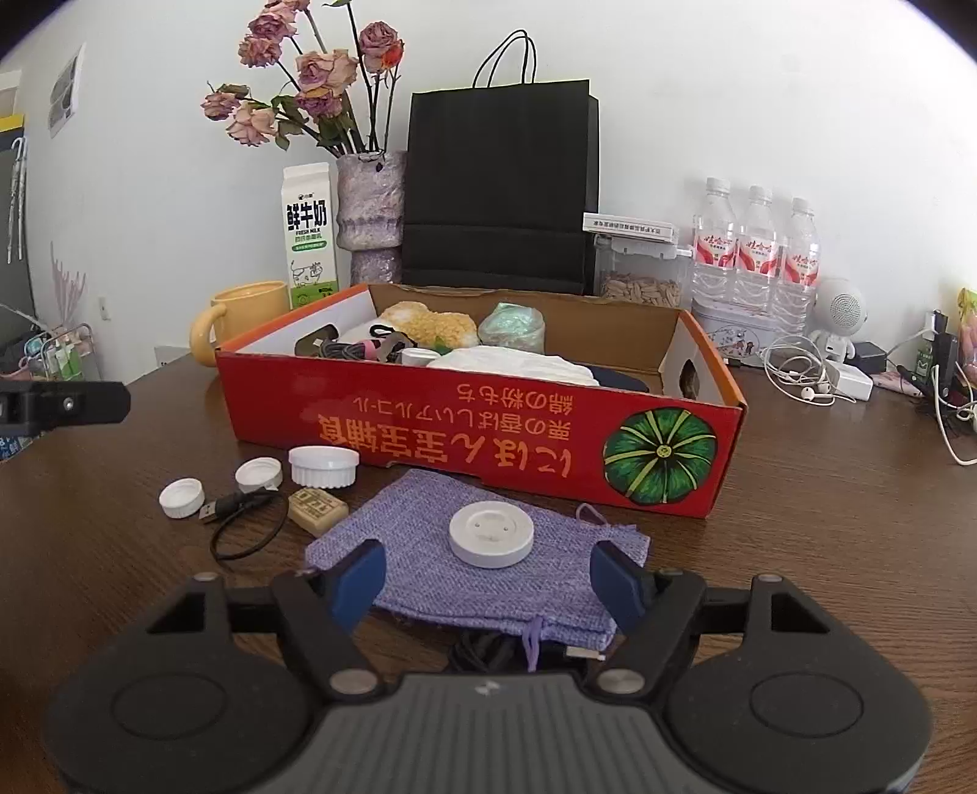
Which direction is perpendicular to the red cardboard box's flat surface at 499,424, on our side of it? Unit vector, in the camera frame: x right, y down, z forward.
(-0.25, 0.43, -0.87)
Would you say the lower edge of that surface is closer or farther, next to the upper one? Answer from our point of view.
farther
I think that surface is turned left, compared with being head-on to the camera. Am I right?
yes
